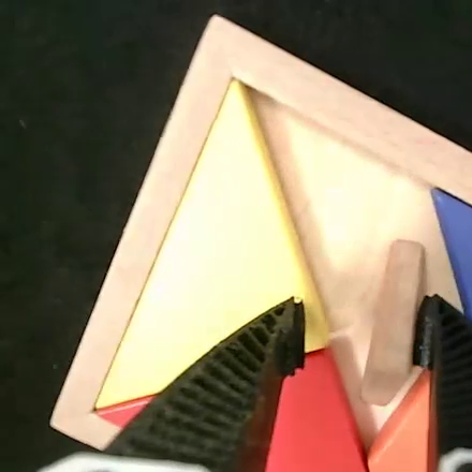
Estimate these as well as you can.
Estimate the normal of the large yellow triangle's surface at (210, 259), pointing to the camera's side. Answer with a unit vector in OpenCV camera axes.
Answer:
[-0.25, 0.20, -0.95]
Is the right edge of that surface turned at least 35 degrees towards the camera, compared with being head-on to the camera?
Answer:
no
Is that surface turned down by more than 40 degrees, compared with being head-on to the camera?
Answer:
no
